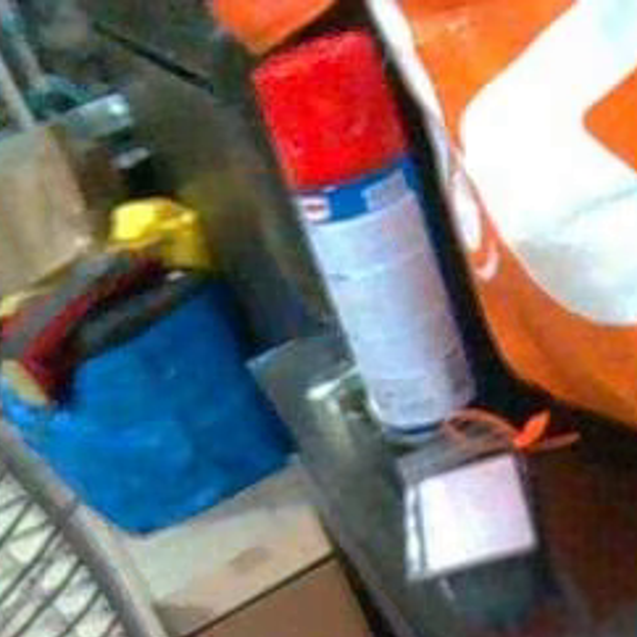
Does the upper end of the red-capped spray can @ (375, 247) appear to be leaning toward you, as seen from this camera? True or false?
True.
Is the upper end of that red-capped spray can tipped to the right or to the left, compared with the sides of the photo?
Left.
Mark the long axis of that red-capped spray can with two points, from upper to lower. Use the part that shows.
(307, 41) and (434, 431)
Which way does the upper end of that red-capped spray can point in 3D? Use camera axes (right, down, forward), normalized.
x=-0.32, y=-0.84, z=-0.43
